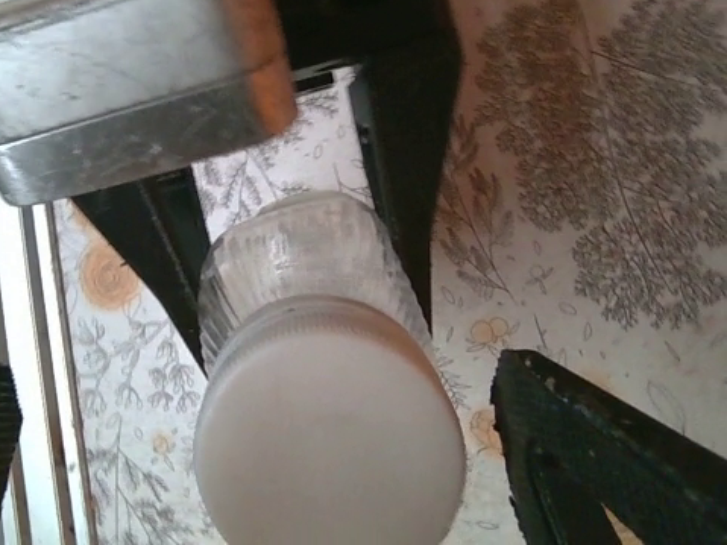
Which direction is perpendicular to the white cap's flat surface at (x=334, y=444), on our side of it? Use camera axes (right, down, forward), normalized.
[0.08, 0.12, -0.99]

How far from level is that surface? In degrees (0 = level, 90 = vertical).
10°

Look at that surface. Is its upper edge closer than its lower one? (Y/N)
Y

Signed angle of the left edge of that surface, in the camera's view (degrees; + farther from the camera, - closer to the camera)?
-1

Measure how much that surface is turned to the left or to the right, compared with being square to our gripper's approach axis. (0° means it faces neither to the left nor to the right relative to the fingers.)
7° left

